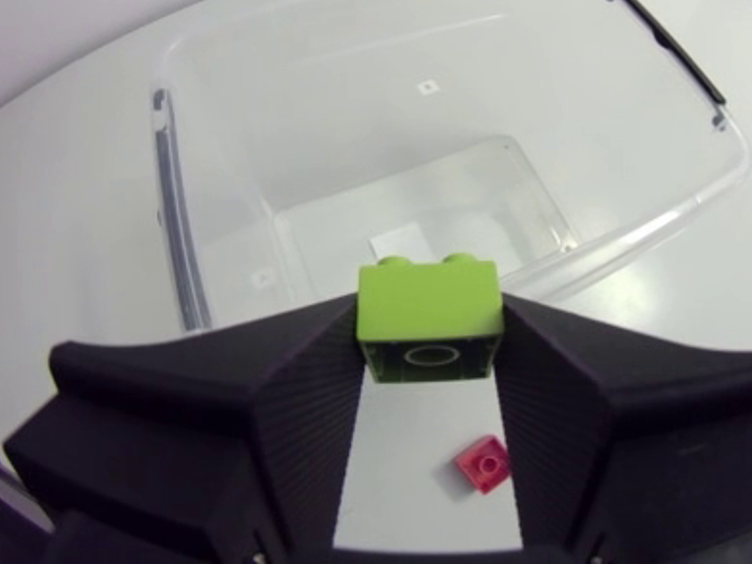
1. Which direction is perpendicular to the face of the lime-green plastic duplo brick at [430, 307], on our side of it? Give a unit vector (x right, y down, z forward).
(-0.14, -0.29, -0.95)
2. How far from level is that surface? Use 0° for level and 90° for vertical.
7°
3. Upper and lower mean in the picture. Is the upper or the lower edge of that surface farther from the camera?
Upper
